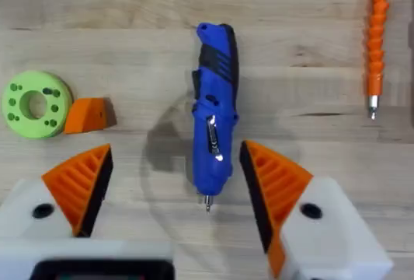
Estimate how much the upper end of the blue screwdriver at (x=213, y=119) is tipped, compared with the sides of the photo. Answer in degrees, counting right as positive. 4
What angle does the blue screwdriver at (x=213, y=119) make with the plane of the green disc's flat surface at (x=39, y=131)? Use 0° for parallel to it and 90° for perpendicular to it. 3°
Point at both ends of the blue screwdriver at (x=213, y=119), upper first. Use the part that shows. (x=219, y=22) and (x=208, y=211)
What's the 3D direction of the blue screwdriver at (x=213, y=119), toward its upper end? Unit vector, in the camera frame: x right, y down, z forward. (0.06, -1.00, -0.04)
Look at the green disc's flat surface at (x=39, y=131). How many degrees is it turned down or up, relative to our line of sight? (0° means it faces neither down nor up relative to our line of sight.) 5° down
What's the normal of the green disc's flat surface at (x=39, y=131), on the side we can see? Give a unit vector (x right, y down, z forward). (0.05, 0.10, -0.99)
